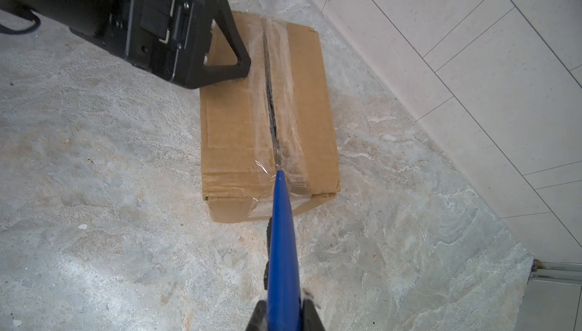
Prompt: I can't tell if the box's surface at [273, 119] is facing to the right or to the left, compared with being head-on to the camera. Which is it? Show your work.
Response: Normal (right, down, forward): (0.32, -0.36, -0.88)
Result: right

